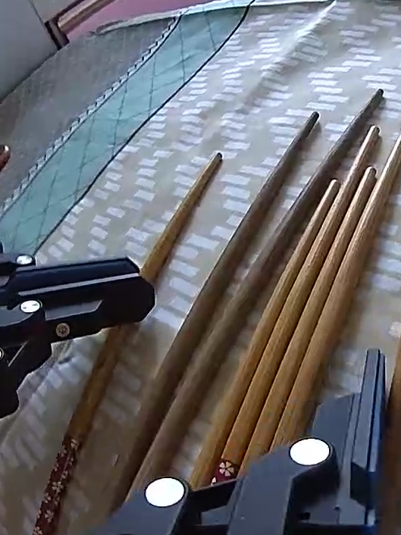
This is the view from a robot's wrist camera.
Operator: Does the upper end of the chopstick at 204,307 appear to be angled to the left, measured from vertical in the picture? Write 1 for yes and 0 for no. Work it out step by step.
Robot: Ends: upper 318,114; lower 112,509
Result: 0
